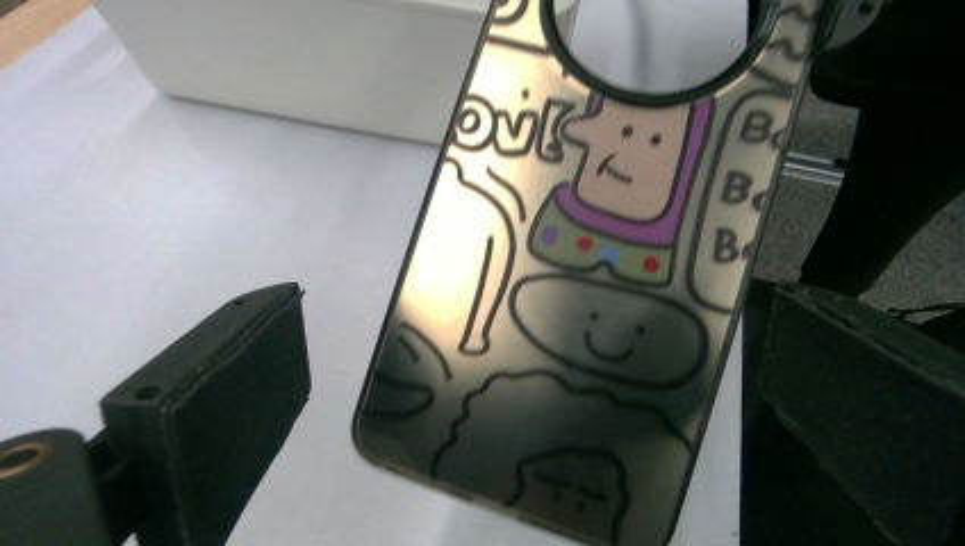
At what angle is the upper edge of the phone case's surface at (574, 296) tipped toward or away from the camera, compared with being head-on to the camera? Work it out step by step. Normal (right, down, forward): [-0.12, -0.12, -0.99]
Result: 4 deg away.
